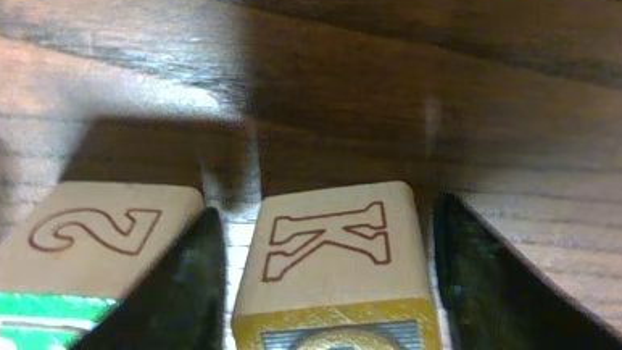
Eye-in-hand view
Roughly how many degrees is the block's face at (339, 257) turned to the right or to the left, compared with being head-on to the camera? 9 degrees to the left
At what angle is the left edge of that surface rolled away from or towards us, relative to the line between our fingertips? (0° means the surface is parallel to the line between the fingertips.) 7 degrees away from us
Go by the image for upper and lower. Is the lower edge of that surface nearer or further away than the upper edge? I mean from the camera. Nearer
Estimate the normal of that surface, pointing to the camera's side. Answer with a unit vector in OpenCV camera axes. (-0.13, -0.84, -0.53)
